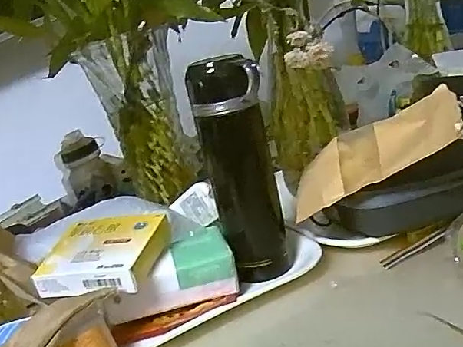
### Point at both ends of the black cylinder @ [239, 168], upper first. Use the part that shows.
[211, 58] and [267, 280]

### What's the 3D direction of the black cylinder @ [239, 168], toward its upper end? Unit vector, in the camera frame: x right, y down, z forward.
(-0.23, -0.94, -0.27)

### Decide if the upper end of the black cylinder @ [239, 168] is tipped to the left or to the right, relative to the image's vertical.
Left.

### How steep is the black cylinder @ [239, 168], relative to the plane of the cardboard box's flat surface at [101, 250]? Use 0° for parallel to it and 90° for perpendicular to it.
79 degrees.

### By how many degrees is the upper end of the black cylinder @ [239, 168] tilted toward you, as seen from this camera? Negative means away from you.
16

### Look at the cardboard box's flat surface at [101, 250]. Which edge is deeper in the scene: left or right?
Left.

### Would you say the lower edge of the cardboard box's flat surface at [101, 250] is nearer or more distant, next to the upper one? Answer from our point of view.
Nearer.

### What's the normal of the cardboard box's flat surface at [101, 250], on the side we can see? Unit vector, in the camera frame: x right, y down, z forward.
(-0.16, -0.89, -0.43)

